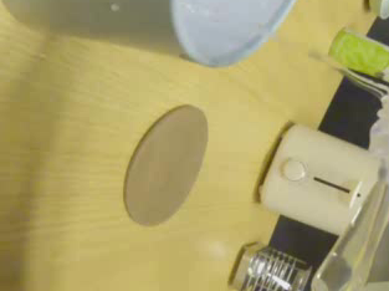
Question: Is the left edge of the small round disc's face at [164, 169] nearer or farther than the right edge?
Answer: nearer

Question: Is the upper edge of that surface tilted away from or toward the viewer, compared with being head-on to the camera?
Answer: toward the viewer

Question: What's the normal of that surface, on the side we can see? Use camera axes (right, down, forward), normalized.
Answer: (0.81, 0.37, -0.45)

